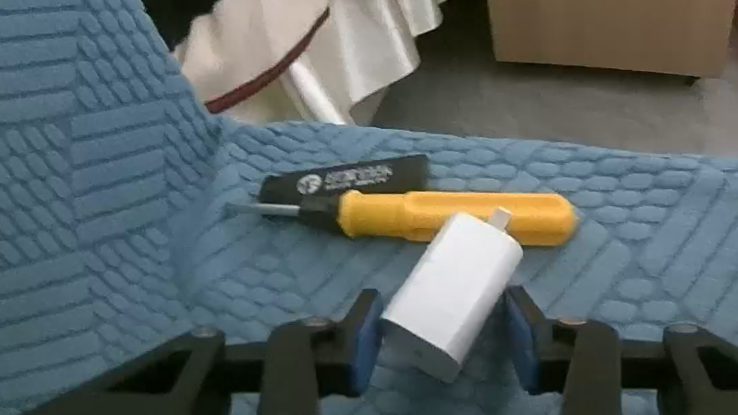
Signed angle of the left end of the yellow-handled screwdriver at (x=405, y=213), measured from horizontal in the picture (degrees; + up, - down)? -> -1
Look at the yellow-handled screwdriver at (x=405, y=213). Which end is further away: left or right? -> Left
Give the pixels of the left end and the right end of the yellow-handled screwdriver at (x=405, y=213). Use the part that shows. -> (x=234, y=213) and (x=576, y=209)
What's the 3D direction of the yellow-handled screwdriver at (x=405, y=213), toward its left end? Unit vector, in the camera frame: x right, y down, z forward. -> (-0.91, 0.01, 0.42)
